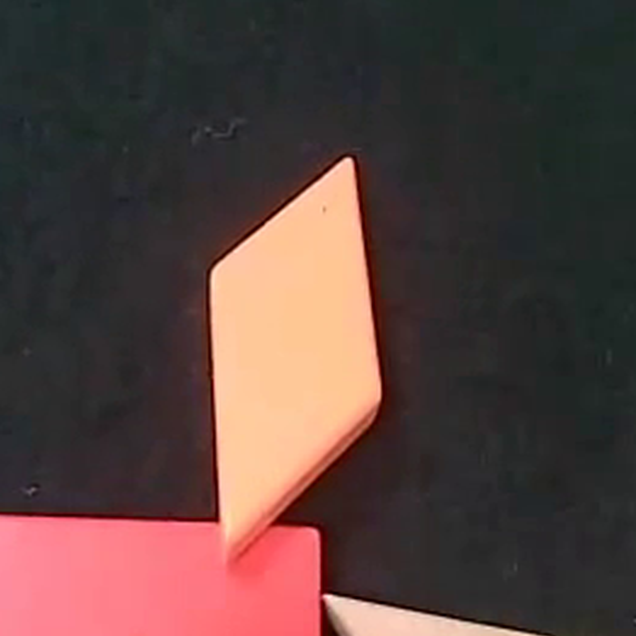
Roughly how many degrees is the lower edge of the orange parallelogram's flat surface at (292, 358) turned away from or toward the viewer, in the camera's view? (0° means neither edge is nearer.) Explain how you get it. Normal (right, down, forward): x=0.03, y=-0.51, z=-0.86
Result: 29 degrees toward the viewer
